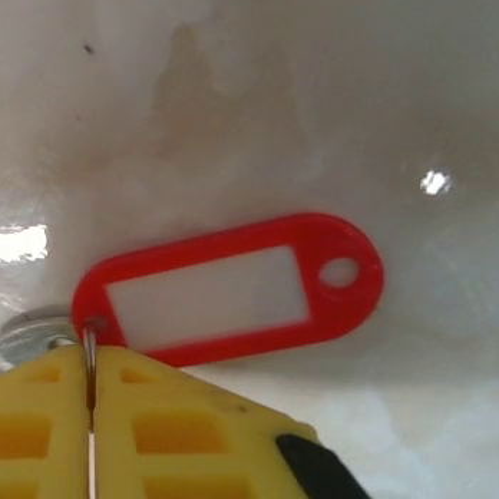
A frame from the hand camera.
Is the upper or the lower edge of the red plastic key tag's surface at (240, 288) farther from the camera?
lower
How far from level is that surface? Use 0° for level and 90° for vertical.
1 deg
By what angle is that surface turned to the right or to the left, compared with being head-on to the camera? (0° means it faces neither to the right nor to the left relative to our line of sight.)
right by 3 deg
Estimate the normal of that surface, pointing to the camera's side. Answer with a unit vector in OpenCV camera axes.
(0.07, 0.49, -0.87)
